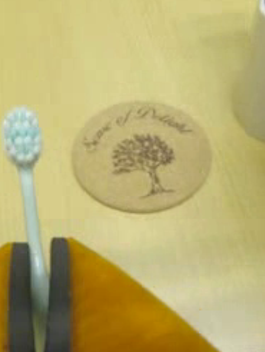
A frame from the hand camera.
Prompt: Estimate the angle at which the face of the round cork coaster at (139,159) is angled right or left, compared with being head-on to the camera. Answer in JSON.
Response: {"direction": "right", "degrees": 3}

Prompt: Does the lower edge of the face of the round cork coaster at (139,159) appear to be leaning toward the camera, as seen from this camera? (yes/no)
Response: yes

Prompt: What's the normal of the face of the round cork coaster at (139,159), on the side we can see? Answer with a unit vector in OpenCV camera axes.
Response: x=0.03, y=-0.45, z=-0.89

